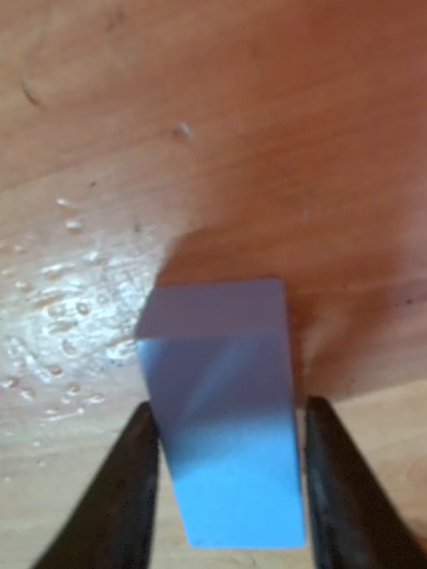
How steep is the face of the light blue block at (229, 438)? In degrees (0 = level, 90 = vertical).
2 deg
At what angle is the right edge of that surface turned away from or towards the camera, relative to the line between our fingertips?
3 deg towards
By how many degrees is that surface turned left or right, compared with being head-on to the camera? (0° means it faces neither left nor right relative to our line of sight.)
6 deg left
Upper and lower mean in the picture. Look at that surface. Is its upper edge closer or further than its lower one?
Closer
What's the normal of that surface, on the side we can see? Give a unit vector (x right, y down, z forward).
(-0.10, 0.55, -0.83)
